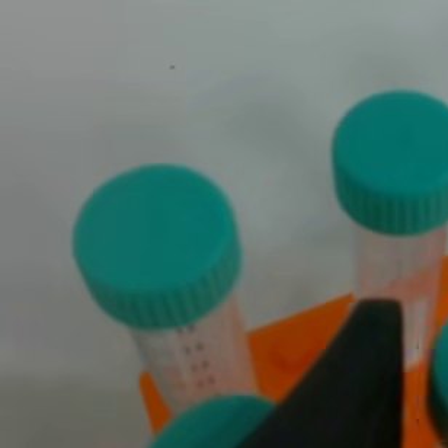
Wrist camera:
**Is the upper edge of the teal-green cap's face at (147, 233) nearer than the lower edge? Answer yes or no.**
no

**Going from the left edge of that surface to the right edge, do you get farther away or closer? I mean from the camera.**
closer

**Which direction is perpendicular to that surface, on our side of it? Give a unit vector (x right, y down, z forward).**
x=-0.09, y=-0.54, z=-0.84

